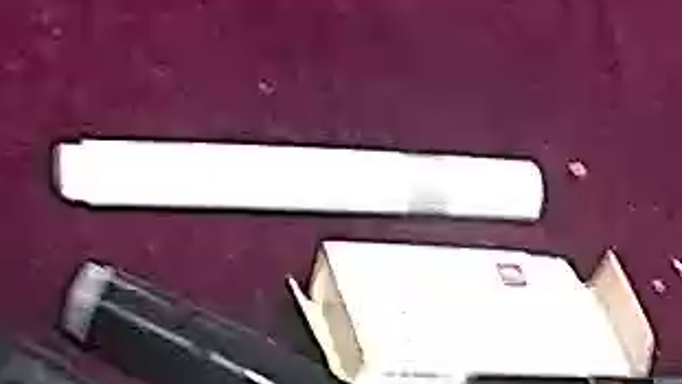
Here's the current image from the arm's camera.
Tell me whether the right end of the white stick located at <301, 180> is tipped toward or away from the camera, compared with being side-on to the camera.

Away.

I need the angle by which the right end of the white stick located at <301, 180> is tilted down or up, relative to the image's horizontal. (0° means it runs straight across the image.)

Down by 2°.

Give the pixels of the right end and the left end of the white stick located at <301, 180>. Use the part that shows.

<545, 193> and <53, 172>

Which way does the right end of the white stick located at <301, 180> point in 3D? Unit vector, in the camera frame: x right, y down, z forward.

x=0.90, y=0.02, z=0.43

